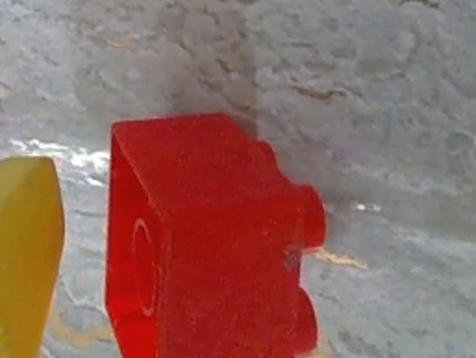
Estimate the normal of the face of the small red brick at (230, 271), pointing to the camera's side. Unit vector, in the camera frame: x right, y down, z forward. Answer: [0.37, 0.44, -0.82]
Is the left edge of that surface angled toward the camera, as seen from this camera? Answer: Yes.
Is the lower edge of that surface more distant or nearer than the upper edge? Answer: More distant.
